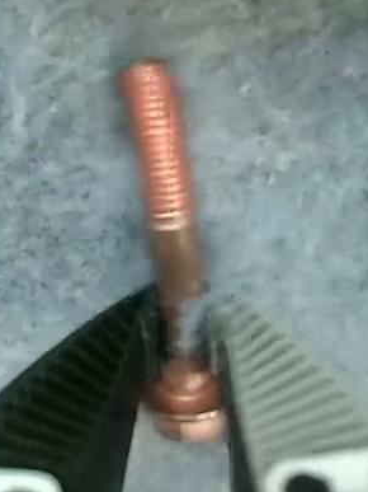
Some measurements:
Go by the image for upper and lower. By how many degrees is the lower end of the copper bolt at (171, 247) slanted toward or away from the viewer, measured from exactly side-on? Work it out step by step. Ends: lower (189, 442); upper (154, 59)
Axis, upper to lower (right, down, forward): [0.08, 0.94, 0.34]
Result: 23° away.
